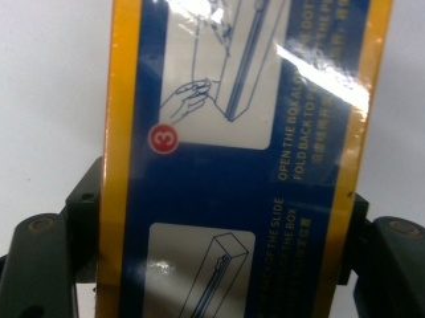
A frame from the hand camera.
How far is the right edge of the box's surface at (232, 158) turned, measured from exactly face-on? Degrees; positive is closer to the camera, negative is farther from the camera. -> -7
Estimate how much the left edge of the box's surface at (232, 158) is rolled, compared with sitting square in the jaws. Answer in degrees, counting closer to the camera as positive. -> -5
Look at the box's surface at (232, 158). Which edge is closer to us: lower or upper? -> the upper edge
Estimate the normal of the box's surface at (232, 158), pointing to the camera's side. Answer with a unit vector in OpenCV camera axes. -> (0.06, 0.17, -0.98)
